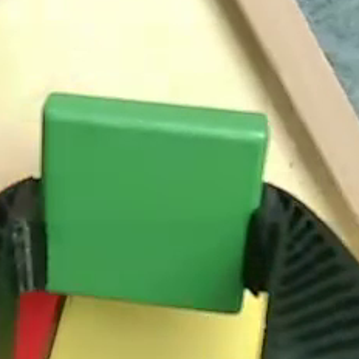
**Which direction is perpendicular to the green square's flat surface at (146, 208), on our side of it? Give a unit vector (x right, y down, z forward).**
x=-0.03, y=0.42, z=-0.91

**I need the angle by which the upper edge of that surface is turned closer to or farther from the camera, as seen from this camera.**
27° closer to the camera

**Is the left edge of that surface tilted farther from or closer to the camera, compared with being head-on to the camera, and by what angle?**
5° farther from the camera

